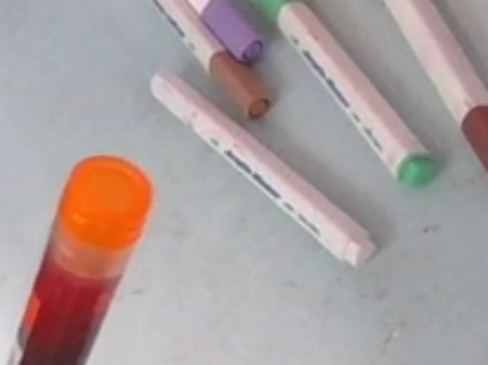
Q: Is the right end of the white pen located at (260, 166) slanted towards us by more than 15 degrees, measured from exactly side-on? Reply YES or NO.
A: YES
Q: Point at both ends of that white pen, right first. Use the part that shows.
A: (368, 258) and (154, 76)
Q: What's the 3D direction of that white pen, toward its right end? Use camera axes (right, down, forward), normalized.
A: x=0.62, y=0.55, z=-0.56
